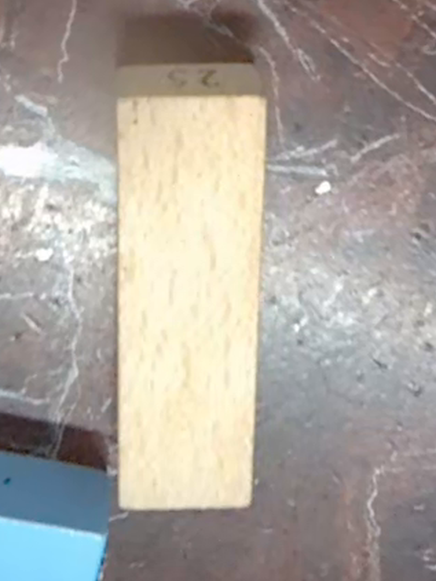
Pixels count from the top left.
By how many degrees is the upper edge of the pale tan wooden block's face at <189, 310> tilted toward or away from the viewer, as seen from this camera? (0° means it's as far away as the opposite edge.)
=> 35 degrees toward.
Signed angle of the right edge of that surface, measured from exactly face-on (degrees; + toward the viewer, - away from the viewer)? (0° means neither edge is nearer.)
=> -2
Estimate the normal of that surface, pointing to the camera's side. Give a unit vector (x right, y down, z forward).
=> [0.06, 0.56, -0.83]
